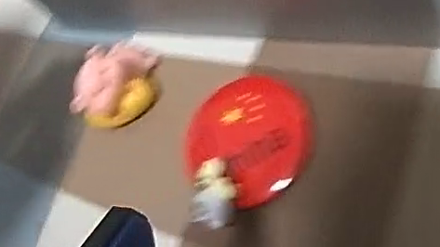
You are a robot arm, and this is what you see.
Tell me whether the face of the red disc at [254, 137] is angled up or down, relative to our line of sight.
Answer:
up
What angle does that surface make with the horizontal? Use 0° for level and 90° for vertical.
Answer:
2°
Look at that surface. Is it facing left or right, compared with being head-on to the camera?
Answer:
left
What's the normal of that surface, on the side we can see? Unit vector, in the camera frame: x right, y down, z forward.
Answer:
x=-0.49, y=-0.40, z=-0.78
